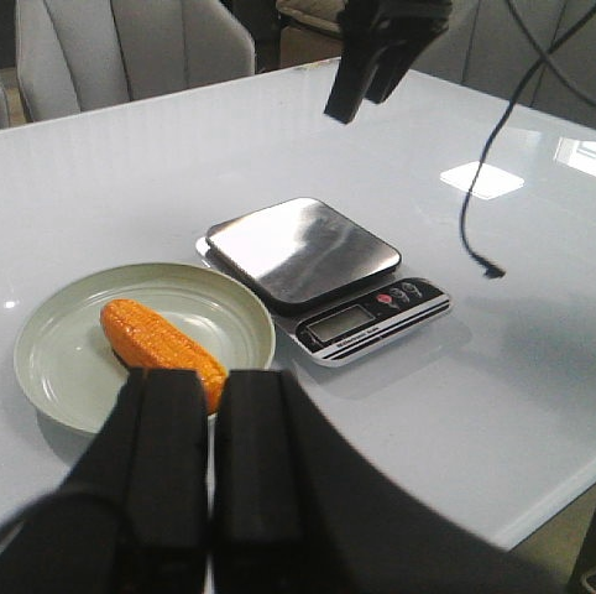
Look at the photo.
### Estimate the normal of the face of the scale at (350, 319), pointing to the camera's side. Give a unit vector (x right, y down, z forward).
[0.13, -0.73, -0.67]

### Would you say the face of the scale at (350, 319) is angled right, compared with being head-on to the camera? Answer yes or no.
yes

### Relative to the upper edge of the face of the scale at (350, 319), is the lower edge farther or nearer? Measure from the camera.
nearer

